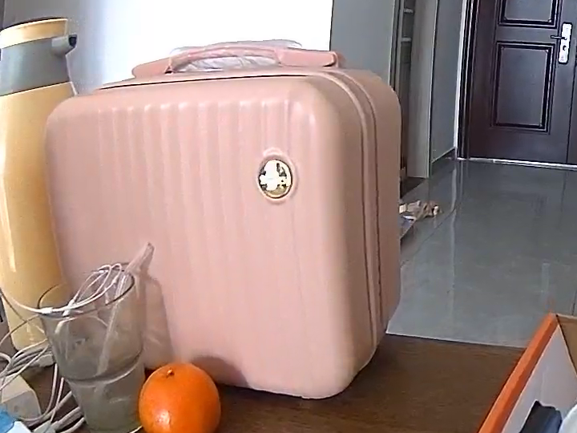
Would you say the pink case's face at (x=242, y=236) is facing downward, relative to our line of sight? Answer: Yep
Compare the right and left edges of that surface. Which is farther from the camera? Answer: The left edge
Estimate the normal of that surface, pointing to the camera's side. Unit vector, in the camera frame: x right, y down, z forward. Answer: x=-0.43, y=0.30, z=-0.85
